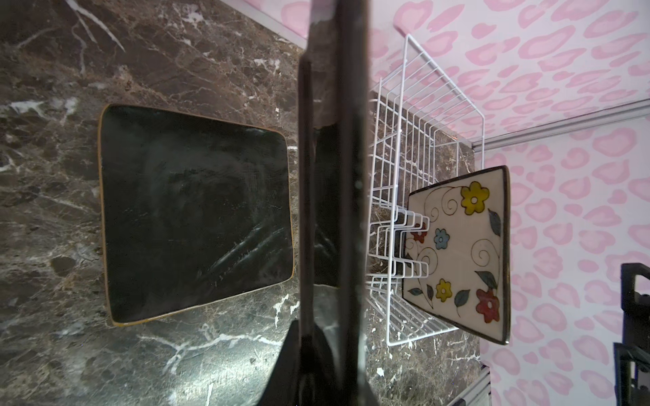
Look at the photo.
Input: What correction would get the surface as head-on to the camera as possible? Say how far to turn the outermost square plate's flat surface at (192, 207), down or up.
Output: Turn it 5° down
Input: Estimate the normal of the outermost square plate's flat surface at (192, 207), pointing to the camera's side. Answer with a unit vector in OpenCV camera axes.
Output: x=0.60, y=-0.09, z=-0.79
